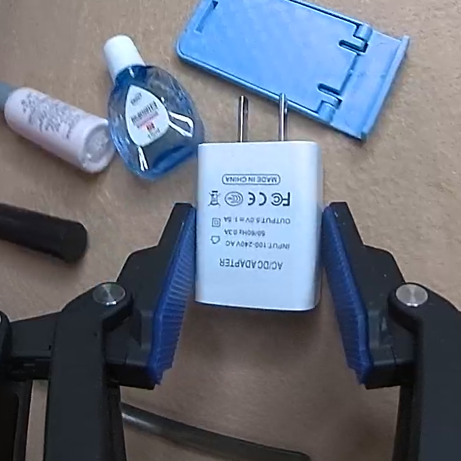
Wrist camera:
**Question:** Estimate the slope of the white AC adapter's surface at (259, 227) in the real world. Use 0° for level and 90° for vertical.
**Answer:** 3°

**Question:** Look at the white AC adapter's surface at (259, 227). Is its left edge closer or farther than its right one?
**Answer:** farther

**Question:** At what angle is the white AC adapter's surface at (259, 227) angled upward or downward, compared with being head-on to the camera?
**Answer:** down by 1°

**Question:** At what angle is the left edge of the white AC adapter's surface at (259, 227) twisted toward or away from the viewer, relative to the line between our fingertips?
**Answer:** away by 12°

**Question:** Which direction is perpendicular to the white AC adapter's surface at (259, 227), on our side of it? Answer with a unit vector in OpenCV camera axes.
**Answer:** x=-0.27, y=0.03, z=-0.96

